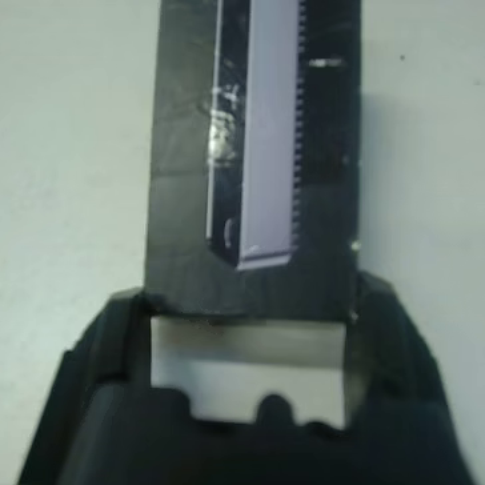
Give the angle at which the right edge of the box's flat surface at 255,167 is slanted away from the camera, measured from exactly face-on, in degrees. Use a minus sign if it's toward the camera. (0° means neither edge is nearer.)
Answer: -8
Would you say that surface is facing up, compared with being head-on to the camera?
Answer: yes
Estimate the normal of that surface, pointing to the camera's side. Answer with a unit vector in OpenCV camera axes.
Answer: [-0.15, -0.30, -0.94]
